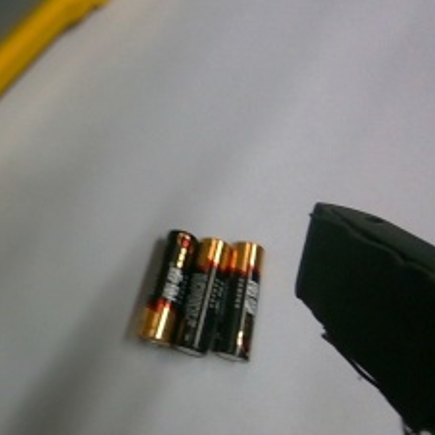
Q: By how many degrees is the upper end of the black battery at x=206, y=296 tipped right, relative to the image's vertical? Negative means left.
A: 15
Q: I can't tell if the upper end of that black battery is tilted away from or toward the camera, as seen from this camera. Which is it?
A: Away.
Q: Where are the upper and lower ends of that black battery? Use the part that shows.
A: x=220, y=239 and x=191, y=354
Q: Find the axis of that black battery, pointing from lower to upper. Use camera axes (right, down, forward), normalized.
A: x=0.22, y=-0.88, z=0.43
